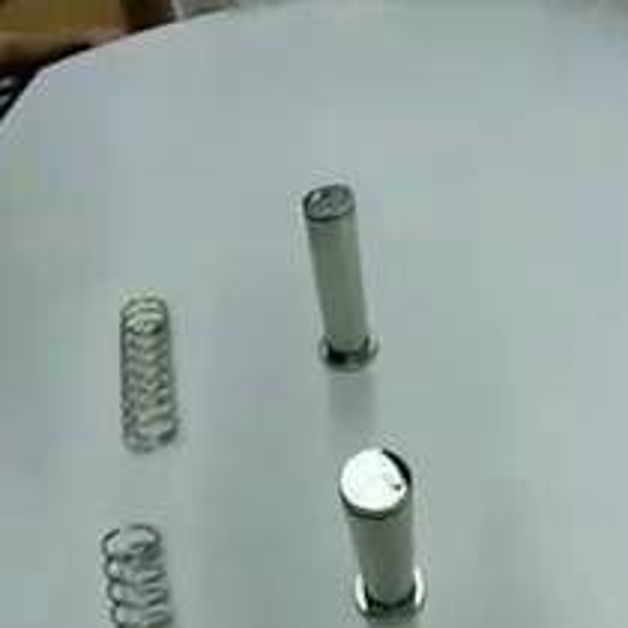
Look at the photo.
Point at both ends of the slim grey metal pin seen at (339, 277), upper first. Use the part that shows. (325, 186) and (352, 369)
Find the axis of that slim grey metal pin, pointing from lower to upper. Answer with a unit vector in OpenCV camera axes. (-0.14, -0.66, -0.74)
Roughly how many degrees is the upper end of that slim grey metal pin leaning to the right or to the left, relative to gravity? 1° to the left.
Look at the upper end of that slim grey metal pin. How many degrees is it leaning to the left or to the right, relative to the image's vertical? 8° to the left.
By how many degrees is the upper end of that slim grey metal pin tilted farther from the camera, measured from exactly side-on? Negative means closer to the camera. -46
